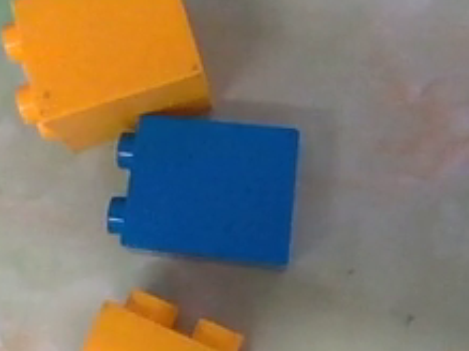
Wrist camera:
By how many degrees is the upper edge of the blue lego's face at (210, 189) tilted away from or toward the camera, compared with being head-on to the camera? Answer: Away from the camera by 9°
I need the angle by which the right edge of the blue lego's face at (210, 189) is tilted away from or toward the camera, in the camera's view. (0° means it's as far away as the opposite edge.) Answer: Toward the camera by 4°
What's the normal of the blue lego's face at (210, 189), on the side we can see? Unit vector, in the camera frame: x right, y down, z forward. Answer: (-0.05, -0.17, -0.98)
